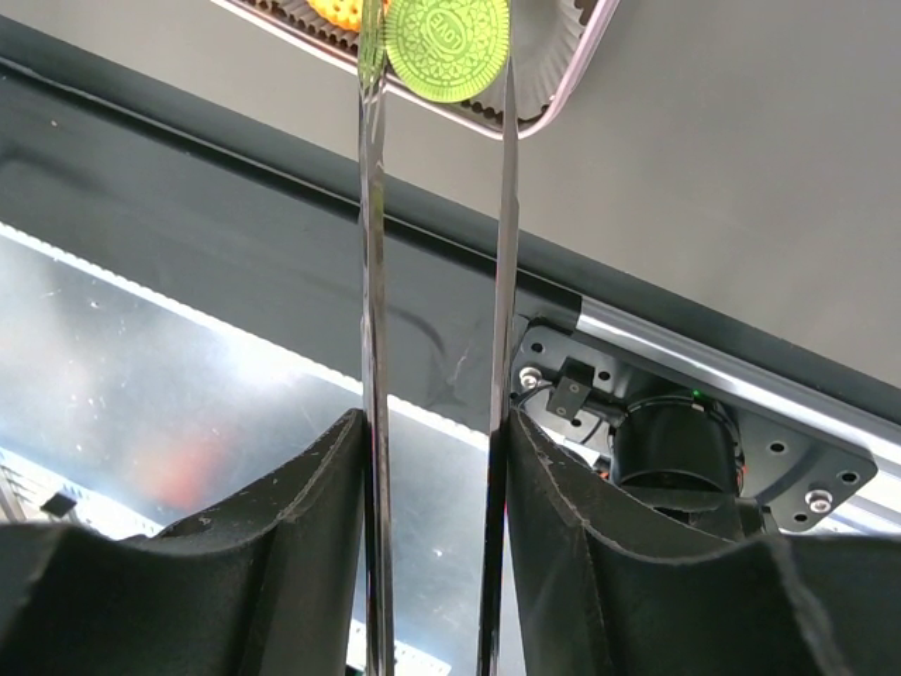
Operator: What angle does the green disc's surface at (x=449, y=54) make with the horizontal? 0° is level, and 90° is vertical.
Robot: 19°.
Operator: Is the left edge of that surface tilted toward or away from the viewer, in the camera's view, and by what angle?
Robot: 5° away.
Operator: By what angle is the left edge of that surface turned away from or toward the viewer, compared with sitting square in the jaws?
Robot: 5° away.
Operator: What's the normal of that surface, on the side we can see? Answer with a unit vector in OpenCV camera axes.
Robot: x=-0.08, y=0.36, z=-0.93
